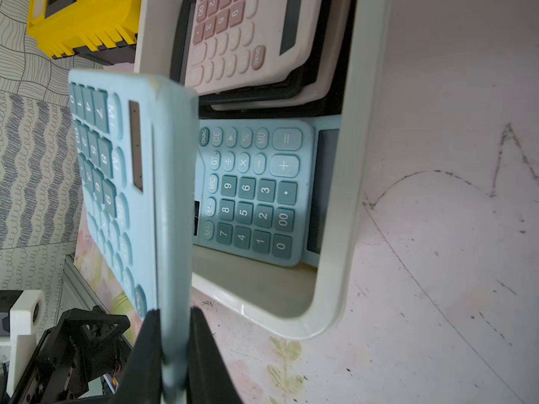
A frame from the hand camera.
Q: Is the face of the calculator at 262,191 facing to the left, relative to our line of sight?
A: Yes
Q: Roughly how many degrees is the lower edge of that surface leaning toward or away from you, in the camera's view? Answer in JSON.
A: {"direction": "away", "degrees": 1}
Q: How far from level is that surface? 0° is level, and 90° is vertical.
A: 17 deg
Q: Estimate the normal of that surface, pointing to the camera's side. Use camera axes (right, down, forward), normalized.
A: [-0.15, 0.05, -0.99]
